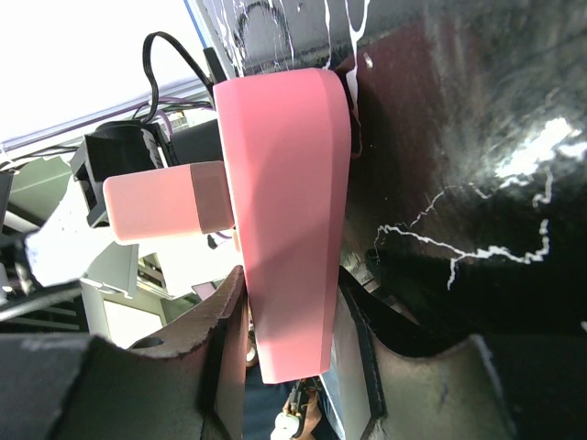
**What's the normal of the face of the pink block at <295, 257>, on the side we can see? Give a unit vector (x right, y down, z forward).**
[0.16, 0.65, -0.74]

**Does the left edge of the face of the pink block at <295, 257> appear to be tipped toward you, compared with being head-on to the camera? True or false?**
True.

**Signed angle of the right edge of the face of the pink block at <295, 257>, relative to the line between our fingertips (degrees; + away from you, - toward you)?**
10

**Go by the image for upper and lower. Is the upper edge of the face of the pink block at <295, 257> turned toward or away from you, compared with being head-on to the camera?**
Toward.

